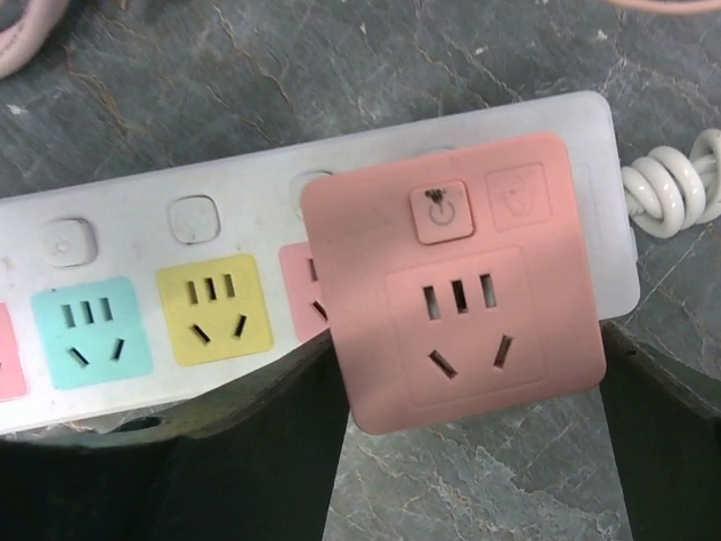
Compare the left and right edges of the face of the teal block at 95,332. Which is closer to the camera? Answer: Right
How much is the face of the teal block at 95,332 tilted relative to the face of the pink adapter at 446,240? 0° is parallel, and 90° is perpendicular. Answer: 2 deg
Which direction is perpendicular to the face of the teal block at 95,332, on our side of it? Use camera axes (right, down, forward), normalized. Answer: (-0.20, 0.05, -0.98)
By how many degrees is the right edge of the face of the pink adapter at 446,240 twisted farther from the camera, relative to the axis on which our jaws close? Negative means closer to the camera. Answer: 4
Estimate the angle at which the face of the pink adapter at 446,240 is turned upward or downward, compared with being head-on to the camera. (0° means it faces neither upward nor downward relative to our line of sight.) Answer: 0 deg
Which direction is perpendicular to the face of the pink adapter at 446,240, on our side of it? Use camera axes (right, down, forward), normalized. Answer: (-0.16, 0.06, -0.98)
